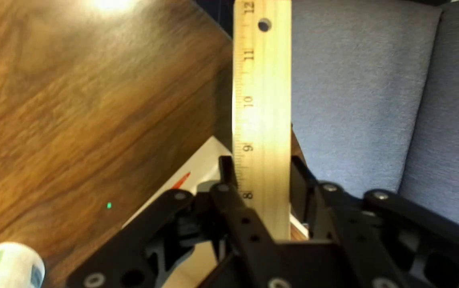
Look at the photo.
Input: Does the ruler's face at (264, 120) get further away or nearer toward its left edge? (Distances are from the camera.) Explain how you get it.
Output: Normal (right, down, forward): [0.14, 0.01, -0.99]
Result: nearer
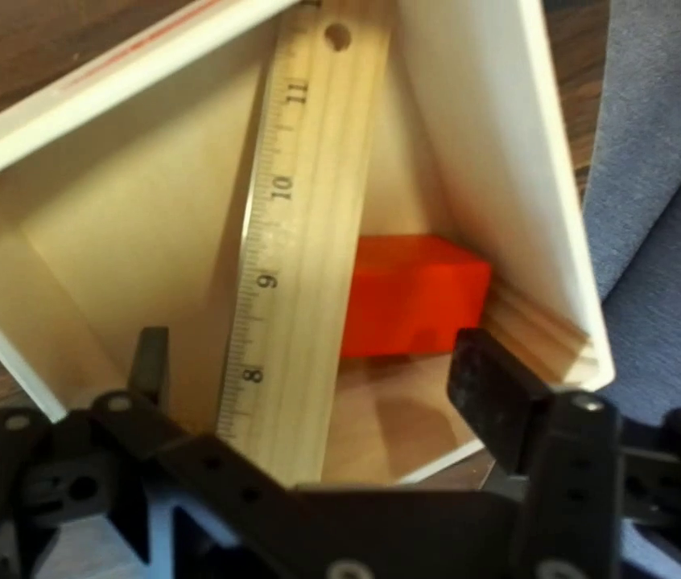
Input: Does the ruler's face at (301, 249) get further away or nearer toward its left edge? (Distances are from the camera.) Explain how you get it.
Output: Normal (right, down, forward): [0.30, 0.04, -0.95]
Result: nearer
